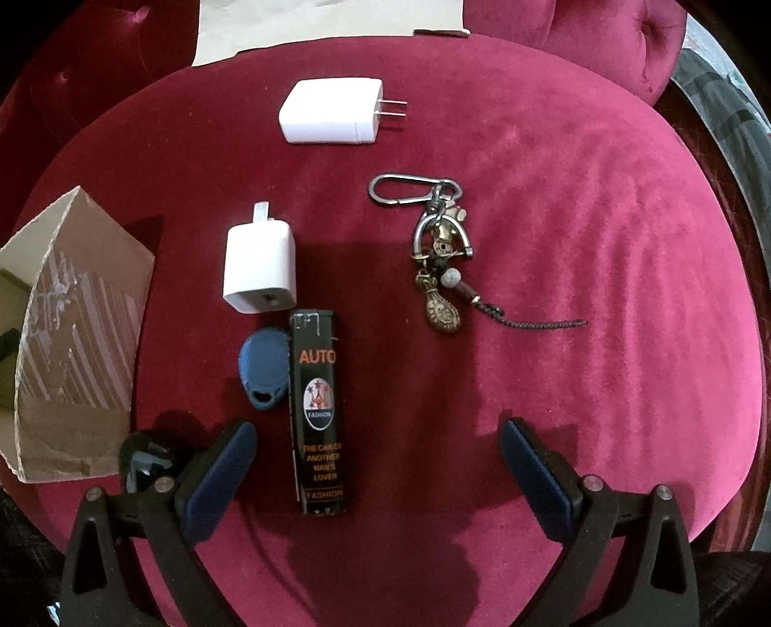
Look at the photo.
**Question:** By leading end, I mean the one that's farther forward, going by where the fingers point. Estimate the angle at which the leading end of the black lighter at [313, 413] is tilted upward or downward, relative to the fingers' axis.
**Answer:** upward by 64°

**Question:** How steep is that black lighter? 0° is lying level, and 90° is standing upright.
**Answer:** 0°

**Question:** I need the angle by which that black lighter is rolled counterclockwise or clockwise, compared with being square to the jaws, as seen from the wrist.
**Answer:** counterclockwise by 4°

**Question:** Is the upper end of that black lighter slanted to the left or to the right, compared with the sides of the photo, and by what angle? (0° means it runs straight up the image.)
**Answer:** to the left by 3°

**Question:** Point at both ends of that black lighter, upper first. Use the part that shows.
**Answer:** [311, 309] and [322, 515]

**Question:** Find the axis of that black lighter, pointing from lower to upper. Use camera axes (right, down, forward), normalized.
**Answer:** [-0.06, -0.96, 0.26]

